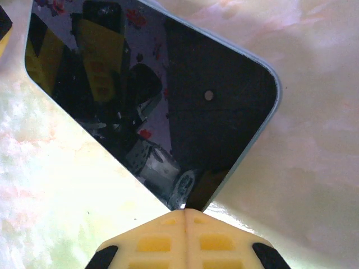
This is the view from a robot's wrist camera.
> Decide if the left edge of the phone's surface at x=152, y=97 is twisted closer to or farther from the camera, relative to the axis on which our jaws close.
Farther
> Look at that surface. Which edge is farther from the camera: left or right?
Left
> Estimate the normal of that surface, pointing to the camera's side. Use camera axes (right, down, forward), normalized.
(-0.48, 0.14, -0.87)
